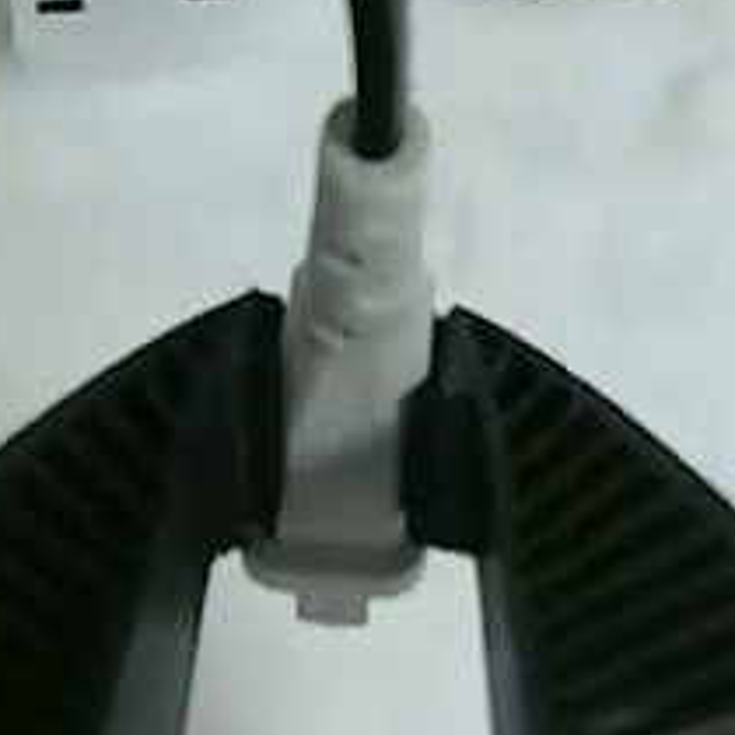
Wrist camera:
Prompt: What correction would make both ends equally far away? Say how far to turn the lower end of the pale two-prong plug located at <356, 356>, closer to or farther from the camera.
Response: Turn it closer to the camera by 35°

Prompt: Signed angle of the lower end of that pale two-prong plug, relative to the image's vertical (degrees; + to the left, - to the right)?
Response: 5

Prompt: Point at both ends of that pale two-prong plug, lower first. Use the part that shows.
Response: <331, 624> and <380, 102>

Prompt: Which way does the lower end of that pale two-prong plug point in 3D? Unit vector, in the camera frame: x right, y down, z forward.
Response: (-0.08, 0.82, 0.57)

